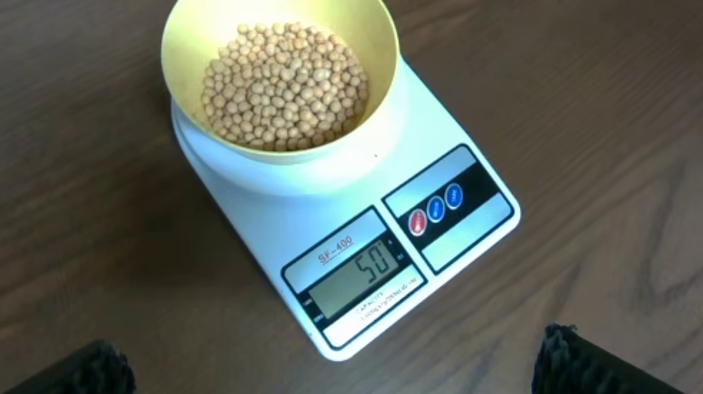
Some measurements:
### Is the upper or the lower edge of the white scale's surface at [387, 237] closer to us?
Lower.

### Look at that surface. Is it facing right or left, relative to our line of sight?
Right.

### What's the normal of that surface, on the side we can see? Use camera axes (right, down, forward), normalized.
(0.19, -0.23, -0.95)

